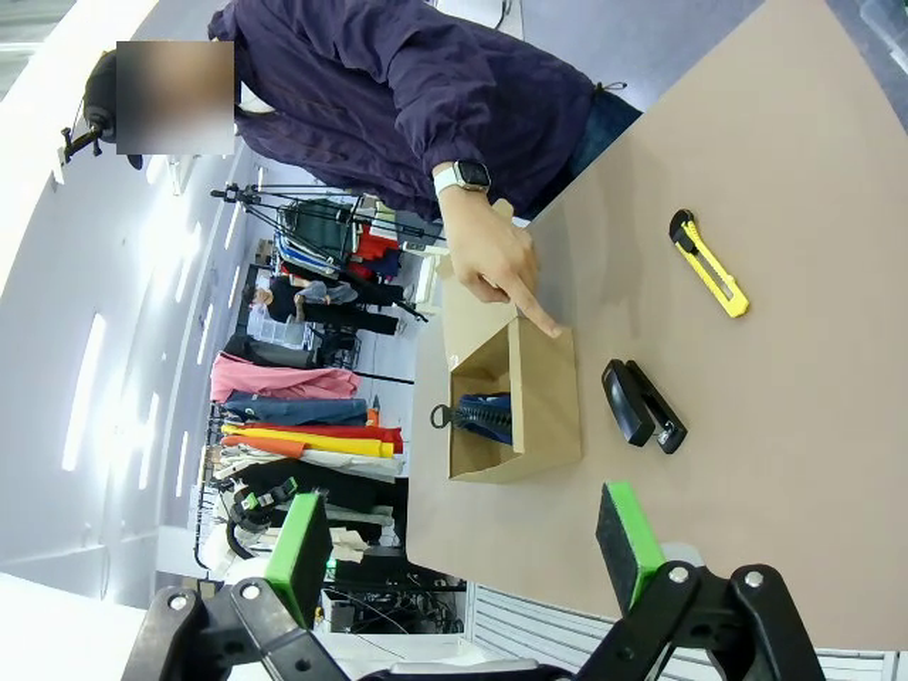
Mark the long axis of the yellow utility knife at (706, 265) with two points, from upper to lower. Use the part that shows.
(670, 217) and (741, 315)
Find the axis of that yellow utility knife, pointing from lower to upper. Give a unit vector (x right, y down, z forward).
[-0.17, -0.73, 0.66]
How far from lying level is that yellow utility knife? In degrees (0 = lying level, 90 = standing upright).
2°
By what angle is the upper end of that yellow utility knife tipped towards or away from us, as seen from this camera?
37° away
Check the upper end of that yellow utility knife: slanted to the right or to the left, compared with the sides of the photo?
left
